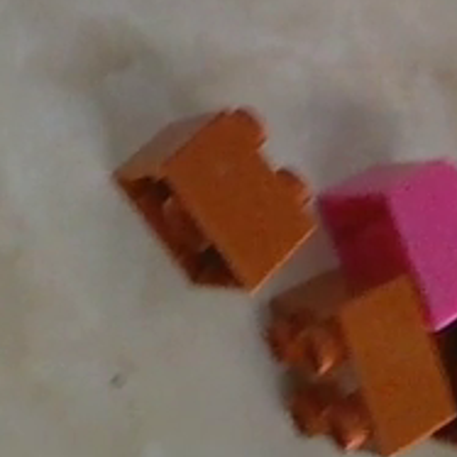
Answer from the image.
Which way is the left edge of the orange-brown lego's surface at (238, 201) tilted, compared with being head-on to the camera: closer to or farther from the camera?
Closer to the camera
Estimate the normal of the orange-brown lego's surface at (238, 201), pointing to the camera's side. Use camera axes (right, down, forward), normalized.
(0.37, -0.01, -0.93)
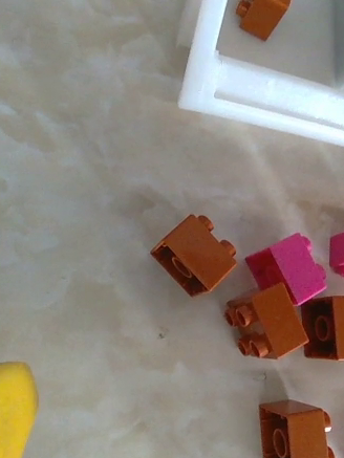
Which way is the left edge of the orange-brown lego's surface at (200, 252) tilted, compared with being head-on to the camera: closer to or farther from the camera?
Closer to the camera
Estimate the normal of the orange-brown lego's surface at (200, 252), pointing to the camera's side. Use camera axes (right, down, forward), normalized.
(0.19, -0.24, -0.95)
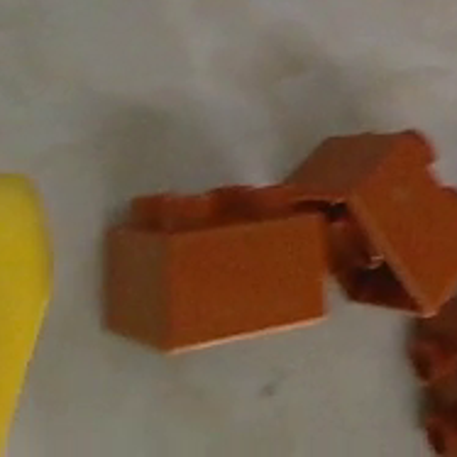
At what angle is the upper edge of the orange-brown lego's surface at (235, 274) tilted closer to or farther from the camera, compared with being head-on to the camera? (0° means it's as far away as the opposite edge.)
Closer to the camera by 7 degrees
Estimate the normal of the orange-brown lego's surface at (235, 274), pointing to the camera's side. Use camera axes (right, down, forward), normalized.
(0.40, 0.08, -0.91)
